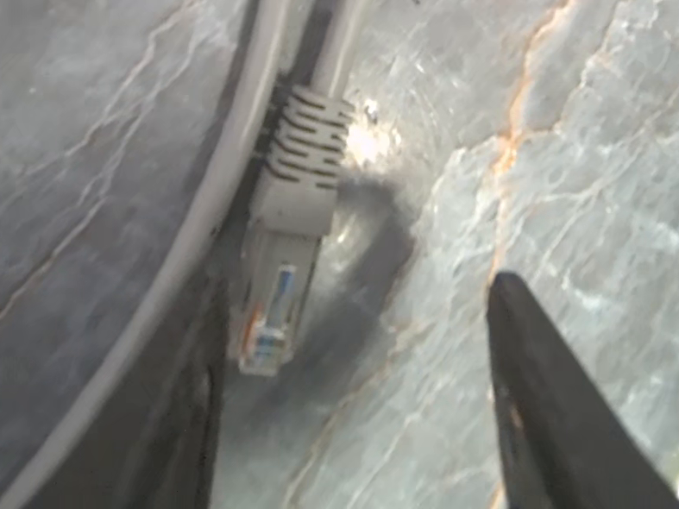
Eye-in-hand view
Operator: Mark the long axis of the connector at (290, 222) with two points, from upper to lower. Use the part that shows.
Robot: (319, 91) and (257, 375)
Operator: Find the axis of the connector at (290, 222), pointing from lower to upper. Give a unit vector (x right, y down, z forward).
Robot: (0.23, -0.93, -0.30)
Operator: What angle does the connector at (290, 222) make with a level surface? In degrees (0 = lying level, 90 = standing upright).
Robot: 0°.
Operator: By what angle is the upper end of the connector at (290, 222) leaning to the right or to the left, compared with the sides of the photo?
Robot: 12° right.
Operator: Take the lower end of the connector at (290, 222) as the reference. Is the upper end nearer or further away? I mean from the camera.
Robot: Nearer.
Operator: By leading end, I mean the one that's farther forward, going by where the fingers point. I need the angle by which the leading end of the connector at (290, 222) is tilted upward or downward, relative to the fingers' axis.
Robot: 58° up.
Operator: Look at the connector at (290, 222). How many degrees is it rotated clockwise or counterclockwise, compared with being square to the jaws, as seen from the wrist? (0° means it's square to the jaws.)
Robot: 16° CW.
